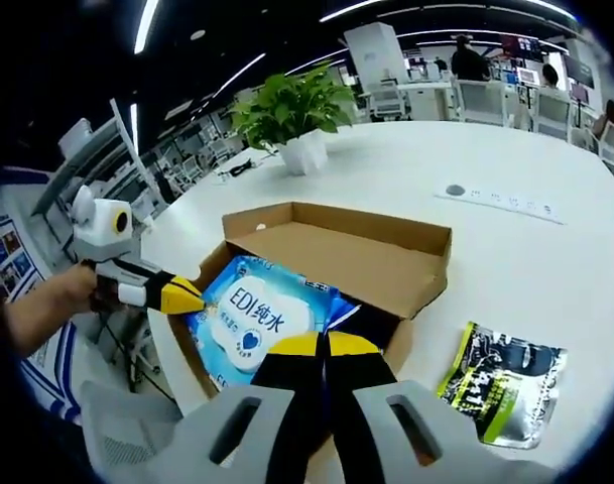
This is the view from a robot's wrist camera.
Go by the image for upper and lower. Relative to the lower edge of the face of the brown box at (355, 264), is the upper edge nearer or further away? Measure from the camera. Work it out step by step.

Normal (right, down, forward): (-0.02, -0.95, -0.32)
Result: Further away

